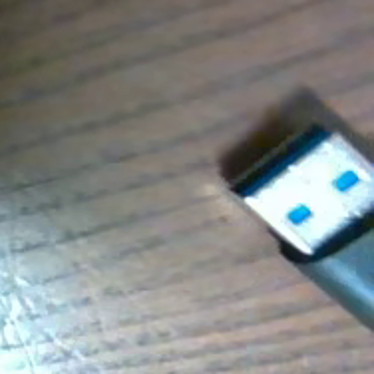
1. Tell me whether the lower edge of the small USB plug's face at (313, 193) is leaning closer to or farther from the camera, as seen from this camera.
farther
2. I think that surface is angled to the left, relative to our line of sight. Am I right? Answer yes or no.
no
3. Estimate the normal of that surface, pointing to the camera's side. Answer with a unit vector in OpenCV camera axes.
(0.26, 0.35, -0.90)
